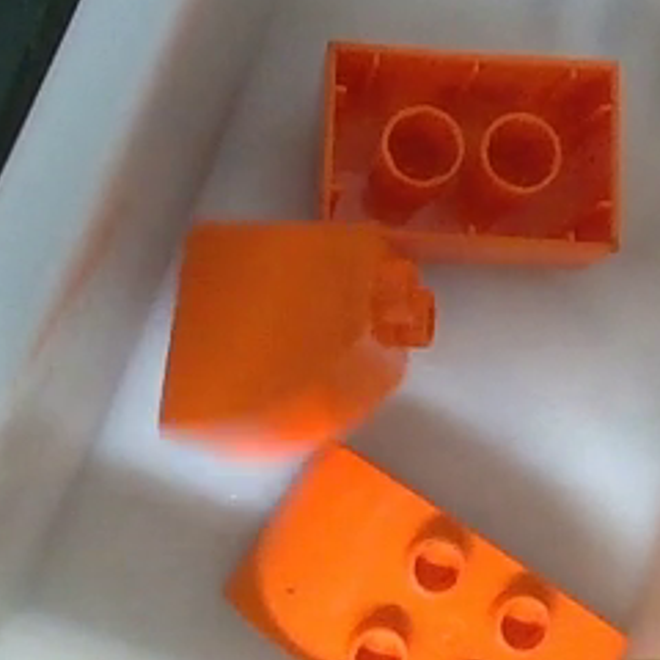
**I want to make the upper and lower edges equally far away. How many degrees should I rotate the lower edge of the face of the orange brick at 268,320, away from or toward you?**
turn it 2° away from me

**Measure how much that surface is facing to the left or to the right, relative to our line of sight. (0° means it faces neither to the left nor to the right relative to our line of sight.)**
24° left

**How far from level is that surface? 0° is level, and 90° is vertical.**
27°

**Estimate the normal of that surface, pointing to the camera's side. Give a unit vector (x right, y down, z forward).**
x=-0.36, y=-0.02, z=-0.93

